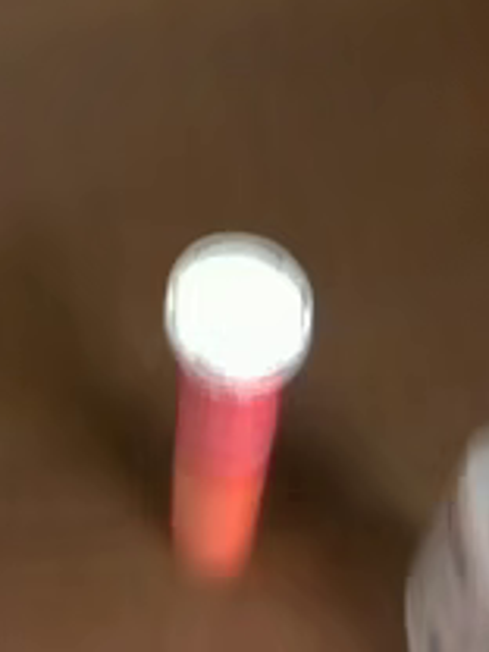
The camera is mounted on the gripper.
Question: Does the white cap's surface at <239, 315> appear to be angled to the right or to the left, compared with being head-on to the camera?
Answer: right

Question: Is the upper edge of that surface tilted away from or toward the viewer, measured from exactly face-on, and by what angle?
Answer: away by 25 deg

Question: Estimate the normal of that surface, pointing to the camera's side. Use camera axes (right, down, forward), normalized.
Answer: x=0.14, y=-0.41, z=-0.90

